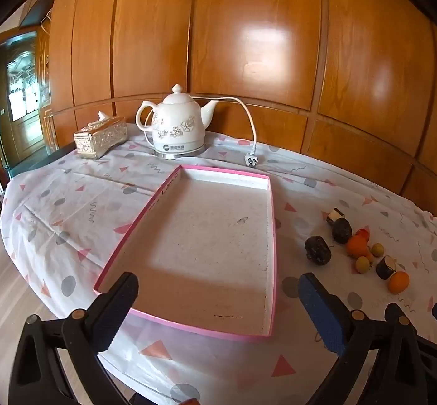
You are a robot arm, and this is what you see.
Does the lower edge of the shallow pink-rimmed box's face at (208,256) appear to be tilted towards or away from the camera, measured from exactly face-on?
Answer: towards
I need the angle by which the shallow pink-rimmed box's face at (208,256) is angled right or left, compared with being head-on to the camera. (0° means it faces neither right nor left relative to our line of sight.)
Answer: right by 1 degree
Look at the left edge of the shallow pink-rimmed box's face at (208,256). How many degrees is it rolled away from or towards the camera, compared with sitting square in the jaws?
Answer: towards by 2 degrees
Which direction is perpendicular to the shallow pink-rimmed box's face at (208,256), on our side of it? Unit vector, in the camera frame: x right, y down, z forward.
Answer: x=0.06, y=-0.80, z=-0.60
